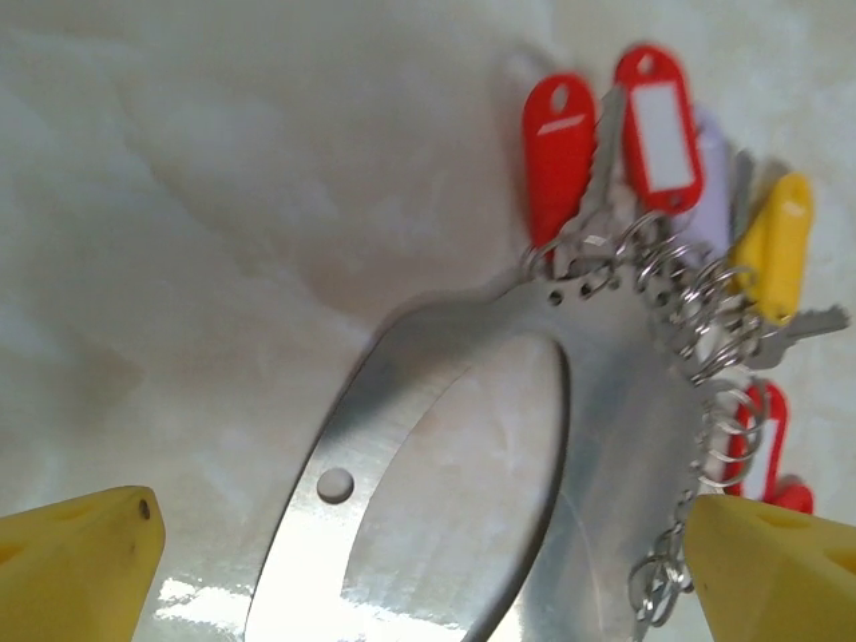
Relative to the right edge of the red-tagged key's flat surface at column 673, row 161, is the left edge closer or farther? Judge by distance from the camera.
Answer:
Closer
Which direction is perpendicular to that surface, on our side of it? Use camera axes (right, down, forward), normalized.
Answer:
x=0.25, y=-0.04, z=-0.97
